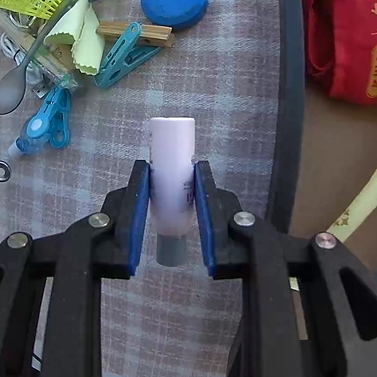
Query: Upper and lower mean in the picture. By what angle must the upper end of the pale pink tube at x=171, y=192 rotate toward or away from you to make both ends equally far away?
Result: turn it away from me by 22°
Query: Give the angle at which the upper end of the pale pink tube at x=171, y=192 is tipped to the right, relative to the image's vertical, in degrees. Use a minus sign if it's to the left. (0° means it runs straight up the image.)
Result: 0
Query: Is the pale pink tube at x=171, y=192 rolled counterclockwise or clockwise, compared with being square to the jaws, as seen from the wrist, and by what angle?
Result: 0°
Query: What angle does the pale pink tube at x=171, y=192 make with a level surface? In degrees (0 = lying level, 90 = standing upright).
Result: 11°
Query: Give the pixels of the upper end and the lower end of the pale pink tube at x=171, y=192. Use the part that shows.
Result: x=171, y=117 and x=171, y=266
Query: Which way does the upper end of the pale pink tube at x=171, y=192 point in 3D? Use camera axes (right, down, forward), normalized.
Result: (0.01, -0.94, -0.33)
